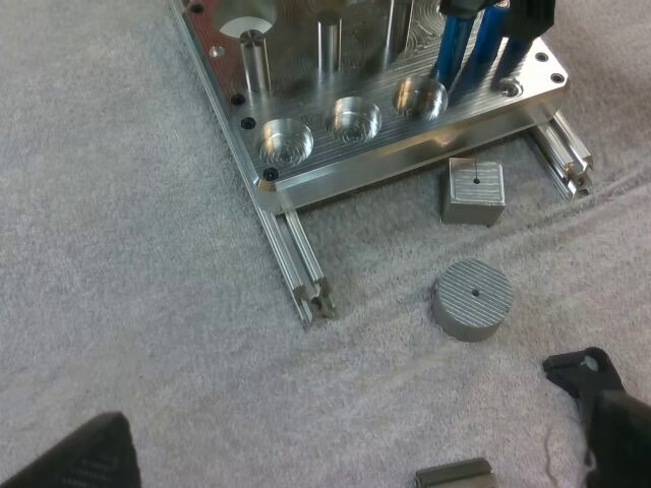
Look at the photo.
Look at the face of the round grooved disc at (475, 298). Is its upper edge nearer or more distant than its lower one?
more distant

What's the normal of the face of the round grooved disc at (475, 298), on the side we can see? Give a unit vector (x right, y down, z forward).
x=-0.01, y=-0.47, z=-0.88

